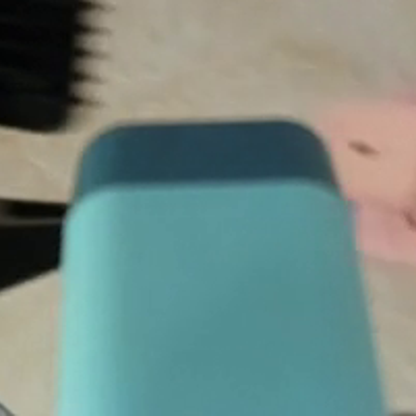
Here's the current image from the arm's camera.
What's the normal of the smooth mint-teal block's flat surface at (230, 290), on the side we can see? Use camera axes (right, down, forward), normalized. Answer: (0.09, -0.61, -0.79)
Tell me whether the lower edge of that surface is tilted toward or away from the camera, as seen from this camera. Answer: toward
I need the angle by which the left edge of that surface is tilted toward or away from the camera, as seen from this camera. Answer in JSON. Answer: {"direction": "toward", "degrees": 7}
